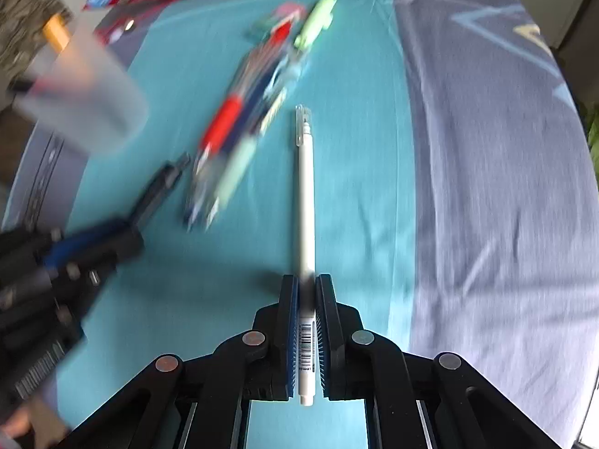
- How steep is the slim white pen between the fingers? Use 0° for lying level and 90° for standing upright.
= 4°.
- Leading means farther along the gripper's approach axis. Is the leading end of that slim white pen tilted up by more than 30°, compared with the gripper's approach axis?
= Yes.
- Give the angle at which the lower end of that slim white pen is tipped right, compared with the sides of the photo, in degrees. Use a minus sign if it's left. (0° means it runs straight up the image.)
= 1
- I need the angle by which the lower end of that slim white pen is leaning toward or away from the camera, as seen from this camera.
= Toward the camera by 15°.
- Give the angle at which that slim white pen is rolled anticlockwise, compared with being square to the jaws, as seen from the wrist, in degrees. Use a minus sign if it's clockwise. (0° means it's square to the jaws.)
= 1
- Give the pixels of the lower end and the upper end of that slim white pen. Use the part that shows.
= column 308, row 406 and column 305, row 105
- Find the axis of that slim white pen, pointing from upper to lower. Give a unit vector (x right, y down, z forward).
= (0.00, 0.95, -0.31)
